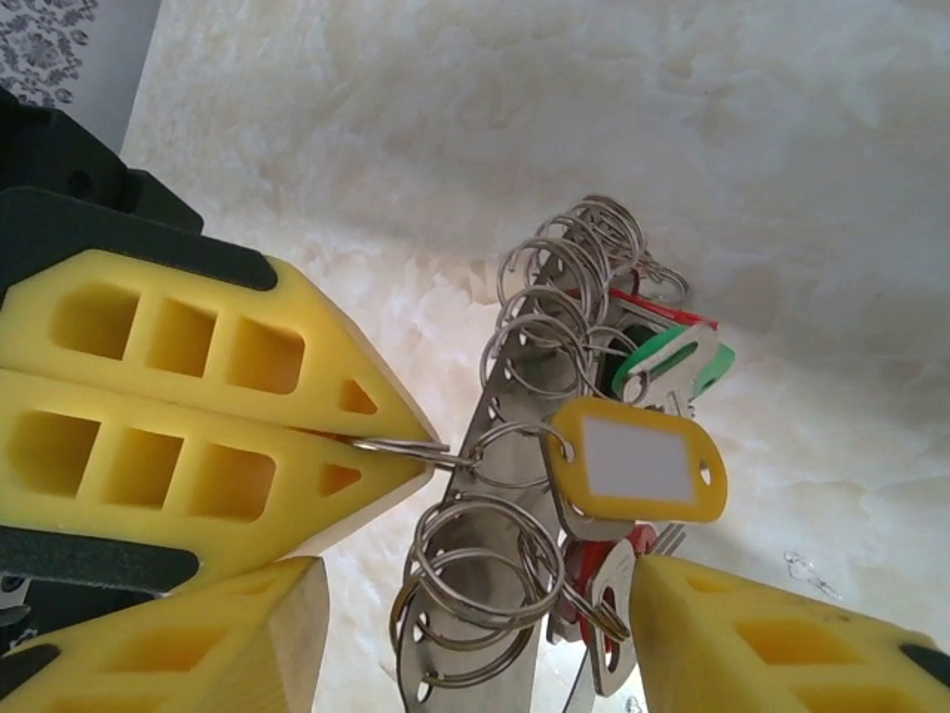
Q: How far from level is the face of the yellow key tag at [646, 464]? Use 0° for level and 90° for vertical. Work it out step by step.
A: Normal (right, down, forward): (0.55, -0.39, -0.74)
Up: (-0.61, -0.14, -0.78)
Result: 72°.
